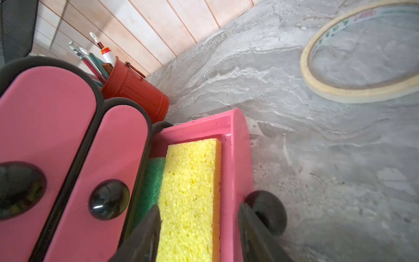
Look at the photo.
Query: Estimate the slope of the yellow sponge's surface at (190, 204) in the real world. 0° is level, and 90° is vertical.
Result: 6°.
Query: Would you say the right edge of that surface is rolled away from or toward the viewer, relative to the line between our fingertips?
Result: Toward the viewer.
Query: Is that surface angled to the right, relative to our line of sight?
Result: No.
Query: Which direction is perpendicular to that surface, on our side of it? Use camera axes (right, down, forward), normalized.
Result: (-0.48, -0.41, -0.78)
